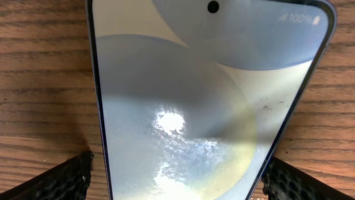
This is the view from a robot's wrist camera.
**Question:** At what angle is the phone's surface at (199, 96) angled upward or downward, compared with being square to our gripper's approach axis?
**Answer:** downward by 3°

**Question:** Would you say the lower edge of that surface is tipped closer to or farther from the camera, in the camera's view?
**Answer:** farther from the camera

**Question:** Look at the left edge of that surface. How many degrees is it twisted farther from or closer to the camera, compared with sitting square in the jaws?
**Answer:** farther from the camera by 4°

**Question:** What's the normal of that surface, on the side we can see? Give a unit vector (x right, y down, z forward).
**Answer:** (-0.07, 0.48, -0.87)

